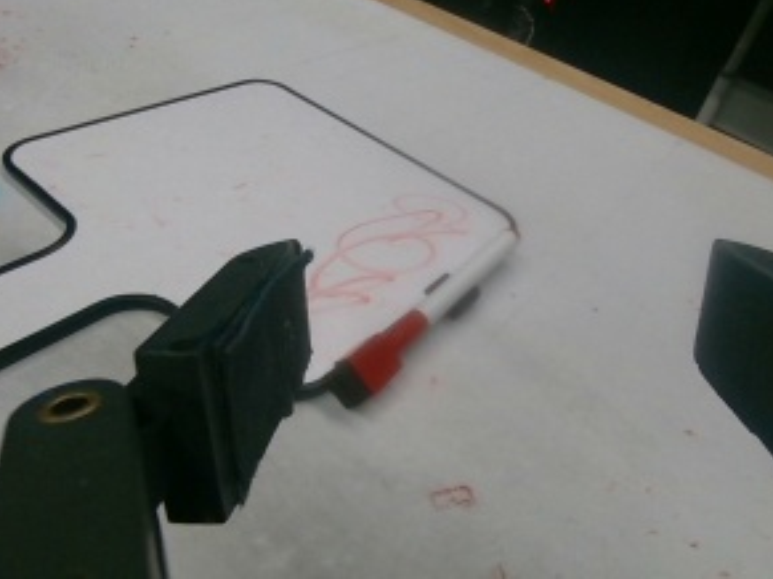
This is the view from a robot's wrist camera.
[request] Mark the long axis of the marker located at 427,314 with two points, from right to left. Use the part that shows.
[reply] 516,232 and 333,399
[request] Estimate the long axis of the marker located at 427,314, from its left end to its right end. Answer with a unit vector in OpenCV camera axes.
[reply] x=0.59, y=-0.46, z=0.67
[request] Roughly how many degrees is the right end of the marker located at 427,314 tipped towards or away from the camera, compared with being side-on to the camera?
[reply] 46 degrees away.
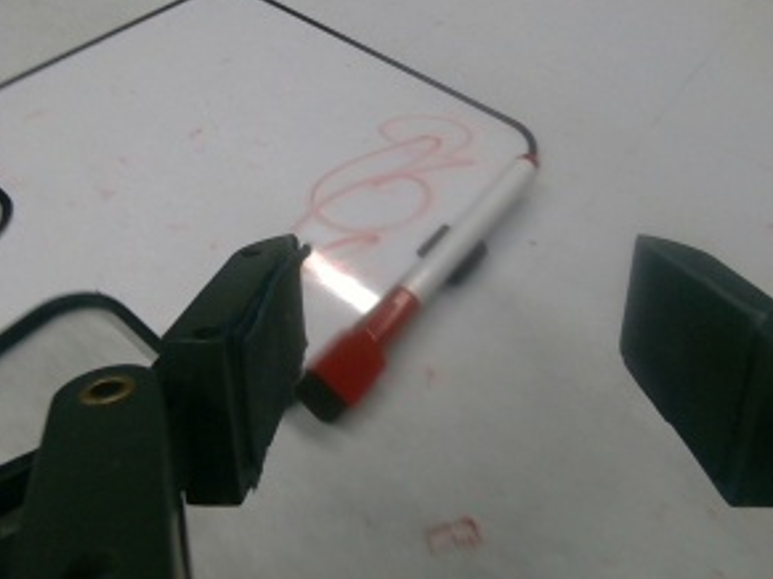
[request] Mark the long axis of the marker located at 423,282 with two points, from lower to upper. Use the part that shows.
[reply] 310,410 and 535,155
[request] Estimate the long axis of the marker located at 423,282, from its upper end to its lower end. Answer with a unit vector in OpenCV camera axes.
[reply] x=-0.60, y=0.65, z=-0.47
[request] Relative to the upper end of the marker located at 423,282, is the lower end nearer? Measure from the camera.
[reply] Yes.
